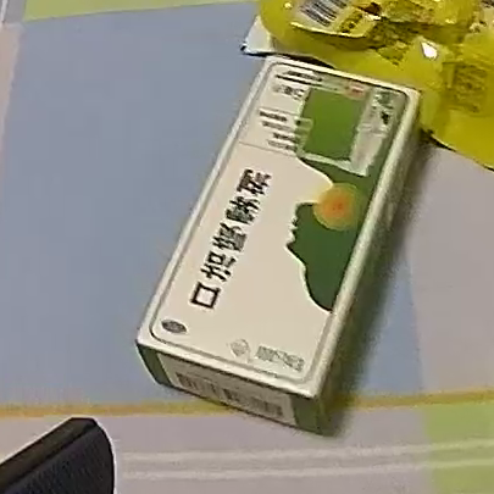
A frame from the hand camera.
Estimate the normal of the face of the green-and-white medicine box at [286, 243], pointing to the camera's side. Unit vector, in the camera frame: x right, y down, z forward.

(-0.11, -0.49, -0.87)

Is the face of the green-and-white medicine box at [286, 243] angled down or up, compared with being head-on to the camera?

up

